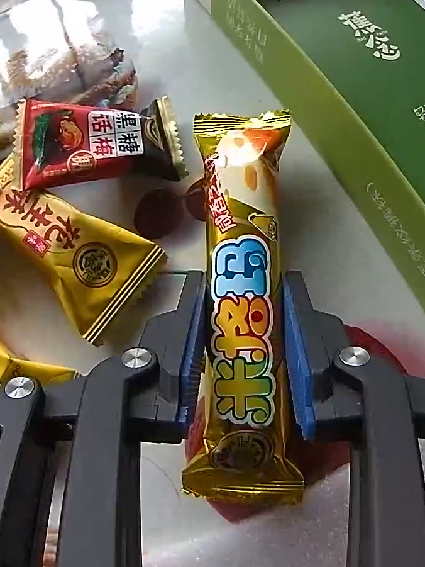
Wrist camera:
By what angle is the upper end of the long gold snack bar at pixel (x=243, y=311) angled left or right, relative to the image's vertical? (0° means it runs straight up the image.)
1 degree left
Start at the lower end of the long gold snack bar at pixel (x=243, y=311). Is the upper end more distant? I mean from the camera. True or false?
true
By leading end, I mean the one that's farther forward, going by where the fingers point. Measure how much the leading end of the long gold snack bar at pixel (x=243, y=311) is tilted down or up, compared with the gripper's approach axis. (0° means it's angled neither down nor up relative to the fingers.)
48 degrees up
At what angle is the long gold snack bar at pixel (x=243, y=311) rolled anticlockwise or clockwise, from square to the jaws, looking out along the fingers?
1 degree anticlockwise
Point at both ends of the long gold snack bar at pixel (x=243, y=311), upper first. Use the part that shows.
(x=241, y=110) and (x=245, y=509)
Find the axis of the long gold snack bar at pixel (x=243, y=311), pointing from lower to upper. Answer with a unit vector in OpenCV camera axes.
[0.02, -0.98, 0.22]
